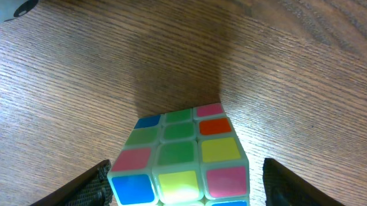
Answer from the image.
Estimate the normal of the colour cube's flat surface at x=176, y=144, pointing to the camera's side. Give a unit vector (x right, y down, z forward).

[-0.17, -0.92, -0.36]

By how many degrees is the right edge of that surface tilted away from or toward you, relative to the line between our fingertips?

10 degrees toward me.

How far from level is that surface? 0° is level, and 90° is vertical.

89 degrees.

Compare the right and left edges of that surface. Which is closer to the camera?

The right edge.

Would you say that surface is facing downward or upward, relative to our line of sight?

Upward.

